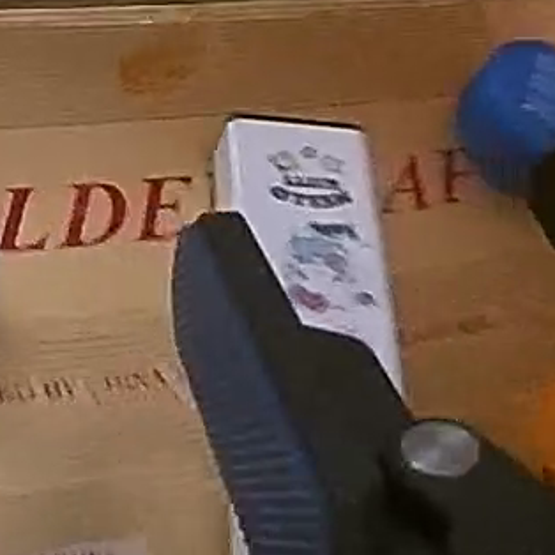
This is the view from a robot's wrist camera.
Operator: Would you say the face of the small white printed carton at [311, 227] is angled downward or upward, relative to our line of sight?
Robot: Upward.
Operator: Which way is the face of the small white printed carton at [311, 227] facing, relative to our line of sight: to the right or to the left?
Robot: To the right.
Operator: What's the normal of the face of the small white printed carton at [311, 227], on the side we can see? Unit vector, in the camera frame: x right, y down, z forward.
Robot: [0.33, -0.46, -0.82]
